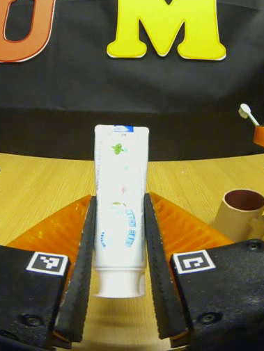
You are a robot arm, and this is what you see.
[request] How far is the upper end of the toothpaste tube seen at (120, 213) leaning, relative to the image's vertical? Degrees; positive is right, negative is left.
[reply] 1
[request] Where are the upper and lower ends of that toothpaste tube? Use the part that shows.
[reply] (121, 125) and (118, 298)
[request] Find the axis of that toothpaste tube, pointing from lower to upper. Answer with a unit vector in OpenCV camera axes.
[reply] (-0.01, -0.98, 0.19)
